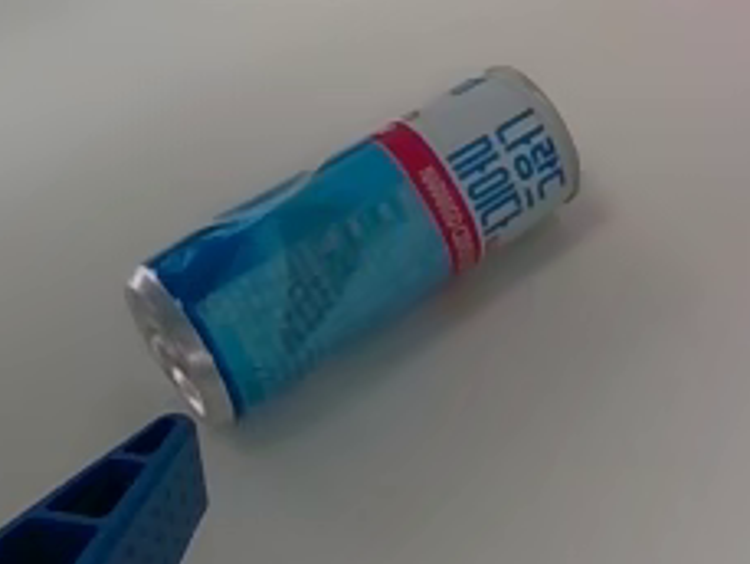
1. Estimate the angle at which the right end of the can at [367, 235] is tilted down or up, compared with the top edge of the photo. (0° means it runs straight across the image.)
up by 32 deg
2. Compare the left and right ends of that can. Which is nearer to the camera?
the left end
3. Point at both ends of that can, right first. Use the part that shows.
[560, 117] and [158, 363]
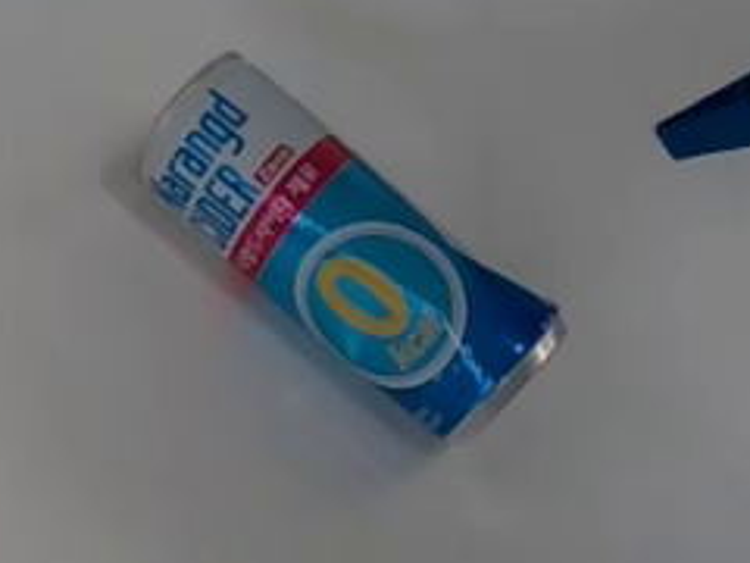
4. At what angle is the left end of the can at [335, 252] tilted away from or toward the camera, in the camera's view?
away from the camera by 2 deg
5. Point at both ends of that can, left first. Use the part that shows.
[170, 105] and [505, 405]
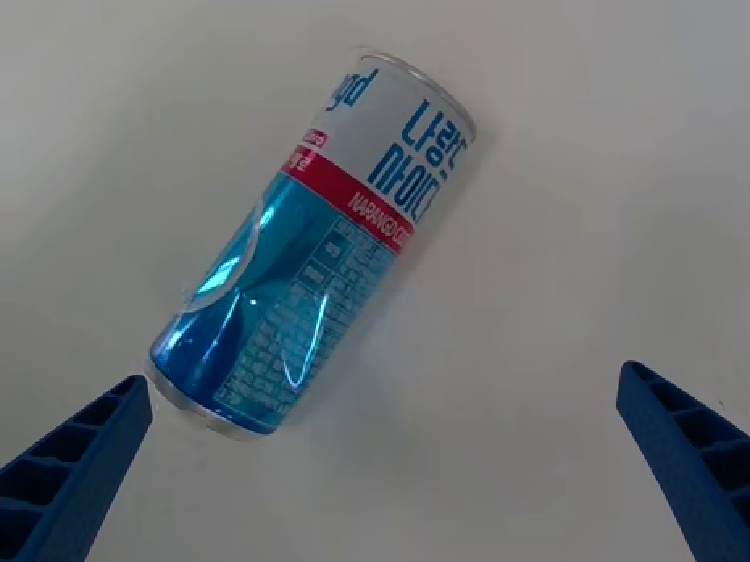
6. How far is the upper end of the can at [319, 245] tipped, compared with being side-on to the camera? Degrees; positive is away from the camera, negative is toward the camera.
-3
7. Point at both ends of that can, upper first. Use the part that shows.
[430, 78] and [202, 422]
